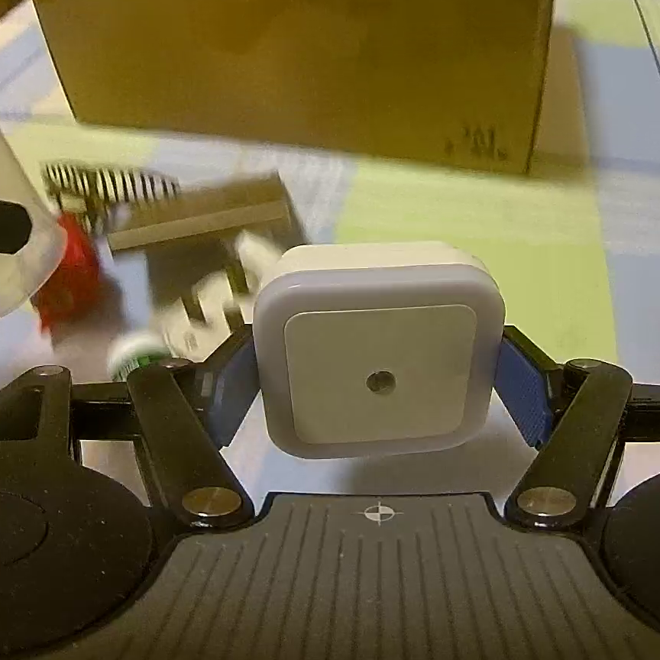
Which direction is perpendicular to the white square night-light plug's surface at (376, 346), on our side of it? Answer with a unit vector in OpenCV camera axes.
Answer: (0.04, 0.53, -0.85)
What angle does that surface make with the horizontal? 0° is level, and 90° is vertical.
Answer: 67°
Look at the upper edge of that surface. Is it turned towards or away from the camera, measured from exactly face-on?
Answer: towards the camera
